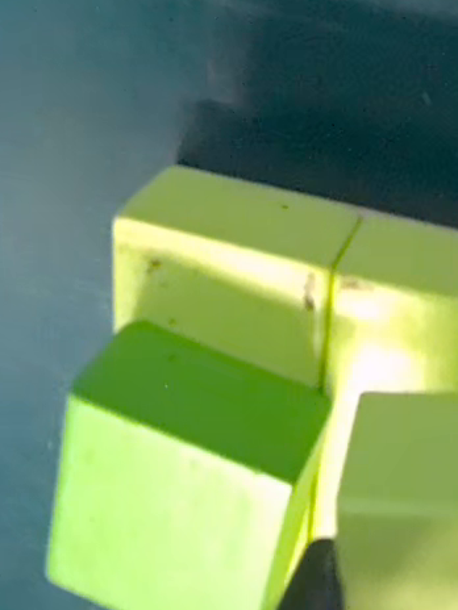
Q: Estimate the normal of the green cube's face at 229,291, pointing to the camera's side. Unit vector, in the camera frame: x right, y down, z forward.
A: [-0.40, 0.44, -0.80]
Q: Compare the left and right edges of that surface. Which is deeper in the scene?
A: Left
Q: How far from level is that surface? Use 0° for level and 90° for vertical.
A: 6 deg
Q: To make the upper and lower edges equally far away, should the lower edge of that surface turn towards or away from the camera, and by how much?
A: Turn it 28 deg towards the camera
